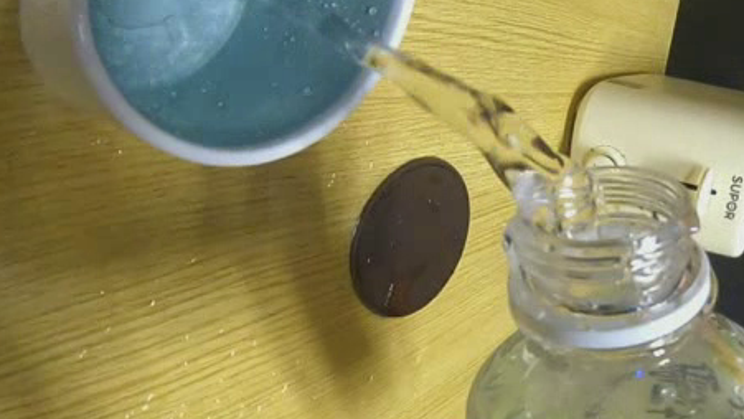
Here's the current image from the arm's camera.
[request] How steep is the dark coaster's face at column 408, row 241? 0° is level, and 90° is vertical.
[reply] 1°
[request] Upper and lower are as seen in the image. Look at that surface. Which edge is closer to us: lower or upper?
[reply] upper
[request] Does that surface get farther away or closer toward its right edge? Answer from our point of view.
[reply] farther away
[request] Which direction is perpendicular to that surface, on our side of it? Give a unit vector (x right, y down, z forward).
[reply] [0.73, 0.27, -0.62]
